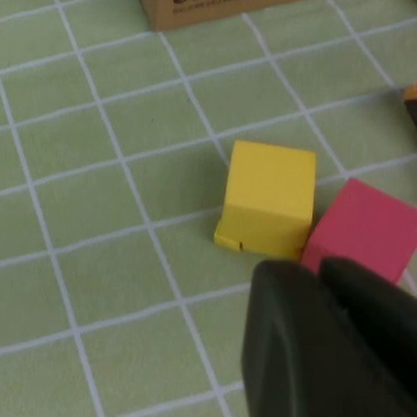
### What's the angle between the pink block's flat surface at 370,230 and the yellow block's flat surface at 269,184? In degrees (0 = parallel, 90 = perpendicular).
2 deg

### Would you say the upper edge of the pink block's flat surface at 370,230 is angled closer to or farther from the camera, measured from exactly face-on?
farther from the camera

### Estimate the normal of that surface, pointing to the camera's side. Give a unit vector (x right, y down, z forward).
x=0.06, y=-0.48, z=-0.87

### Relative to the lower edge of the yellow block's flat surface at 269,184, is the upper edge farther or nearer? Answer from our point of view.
farther

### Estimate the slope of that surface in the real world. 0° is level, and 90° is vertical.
2 deg

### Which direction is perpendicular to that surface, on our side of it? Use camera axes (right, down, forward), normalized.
x=0.06, y=-0.50, z=-0.86

